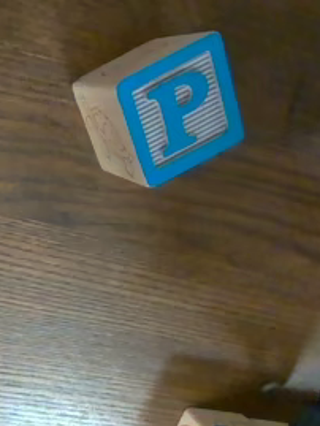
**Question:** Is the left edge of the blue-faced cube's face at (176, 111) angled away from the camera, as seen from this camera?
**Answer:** No.

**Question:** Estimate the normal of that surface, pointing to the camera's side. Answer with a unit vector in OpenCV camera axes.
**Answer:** (0.48, 0.25, -0.84)

